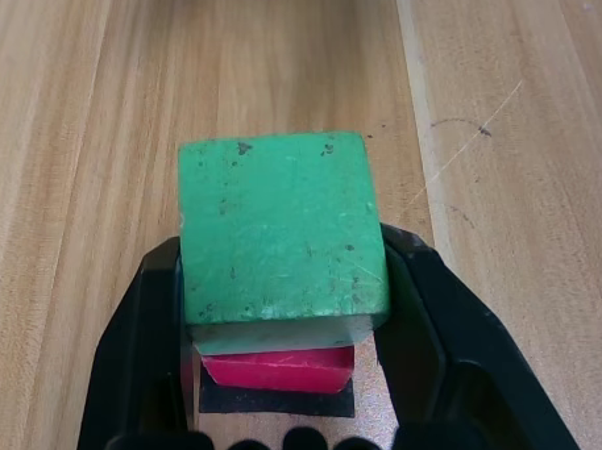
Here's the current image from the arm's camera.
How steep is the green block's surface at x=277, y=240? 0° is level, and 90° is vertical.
4°
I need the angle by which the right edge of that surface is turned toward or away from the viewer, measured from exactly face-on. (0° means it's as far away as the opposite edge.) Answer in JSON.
{"direction": "away", "degrees": 3}
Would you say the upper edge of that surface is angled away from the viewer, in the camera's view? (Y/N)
Y
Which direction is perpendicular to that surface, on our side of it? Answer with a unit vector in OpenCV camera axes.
[0.09, -0.40, -0.91]
